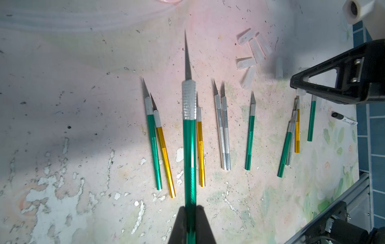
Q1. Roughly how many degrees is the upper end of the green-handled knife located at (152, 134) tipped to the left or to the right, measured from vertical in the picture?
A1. 7° left.

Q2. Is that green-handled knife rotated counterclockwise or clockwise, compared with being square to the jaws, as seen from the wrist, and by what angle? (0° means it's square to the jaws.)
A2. 7° CCW.

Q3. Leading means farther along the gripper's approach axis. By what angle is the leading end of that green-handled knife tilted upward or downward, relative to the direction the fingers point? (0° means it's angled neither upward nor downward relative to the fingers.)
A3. 68° up.

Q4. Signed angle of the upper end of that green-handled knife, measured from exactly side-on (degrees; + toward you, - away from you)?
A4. 5

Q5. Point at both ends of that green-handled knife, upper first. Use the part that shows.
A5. (145, 78) and (159, 190)

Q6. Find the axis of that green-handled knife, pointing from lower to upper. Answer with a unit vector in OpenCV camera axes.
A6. [-0.11, -0.99, -0.03]

